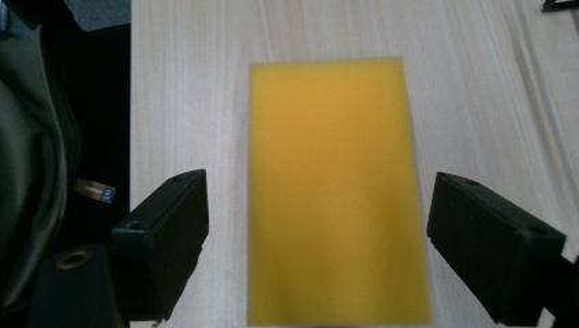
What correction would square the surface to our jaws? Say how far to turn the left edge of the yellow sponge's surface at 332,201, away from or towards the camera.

turn it towards the camera by 5°

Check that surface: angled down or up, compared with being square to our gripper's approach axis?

up

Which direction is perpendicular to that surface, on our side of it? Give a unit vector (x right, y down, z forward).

x=-0.07, y=-0.20, z=-0.98

